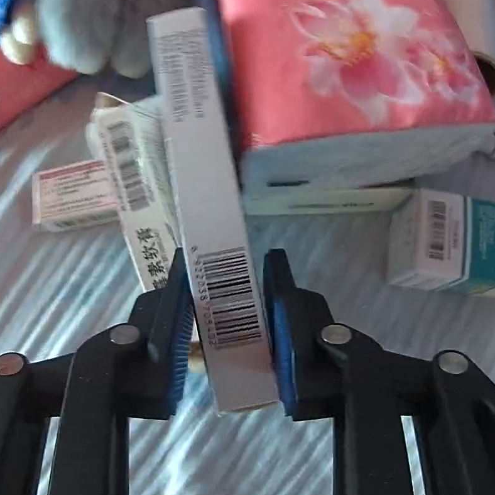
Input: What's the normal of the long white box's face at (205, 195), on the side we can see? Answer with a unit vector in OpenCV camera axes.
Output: [0.04, -0.04, -1.00]
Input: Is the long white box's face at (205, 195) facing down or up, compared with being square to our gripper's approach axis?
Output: up
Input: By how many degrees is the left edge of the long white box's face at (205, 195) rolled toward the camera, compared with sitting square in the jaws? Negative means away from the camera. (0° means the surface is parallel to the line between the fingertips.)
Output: 0
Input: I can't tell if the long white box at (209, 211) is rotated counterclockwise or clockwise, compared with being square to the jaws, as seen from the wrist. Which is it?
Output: counterclockwise
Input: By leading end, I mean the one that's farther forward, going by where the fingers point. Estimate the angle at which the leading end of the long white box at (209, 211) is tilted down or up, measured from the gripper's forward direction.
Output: 60 deg up
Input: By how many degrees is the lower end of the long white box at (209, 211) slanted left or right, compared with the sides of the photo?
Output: 11 deg right
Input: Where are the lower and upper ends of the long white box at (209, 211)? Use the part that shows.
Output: (250, 409) and (174, 10)
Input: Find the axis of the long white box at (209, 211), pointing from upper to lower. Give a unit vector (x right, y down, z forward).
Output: [0.20, 0.98, -0.03]
